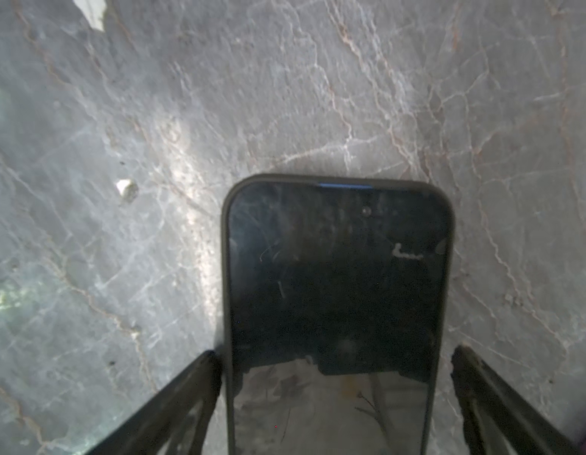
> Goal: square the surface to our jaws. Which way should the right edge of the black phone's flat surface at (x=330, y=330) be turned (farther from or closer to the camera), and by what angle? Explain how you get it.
Normal (right, down, forward): [-0.06, 0.21, -0.98]
Line between the fingertips: [0.99, 0.00, -0.15]
Result: Turn it 5° closer to the camera
